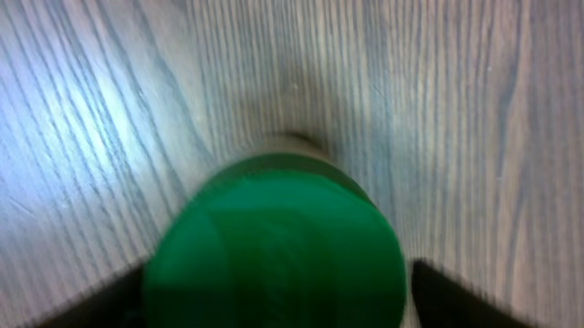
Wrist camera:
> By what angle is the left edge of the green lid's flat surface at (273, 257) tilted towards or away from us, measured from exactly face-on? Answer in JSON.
{"direction": "none", "degrees": 0}
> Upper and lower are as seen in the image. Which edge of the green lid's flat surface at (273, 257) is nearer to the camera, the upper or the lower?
The upper edge.
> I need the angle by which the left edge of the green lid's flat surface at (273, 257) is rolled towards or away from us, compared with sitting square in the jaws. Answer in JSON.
{"direction": "towards", "degrees": 3}
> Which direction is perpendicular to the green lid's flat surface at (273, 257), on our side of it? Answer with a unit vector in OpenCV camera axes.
[0.06, 0.16, -0.99]
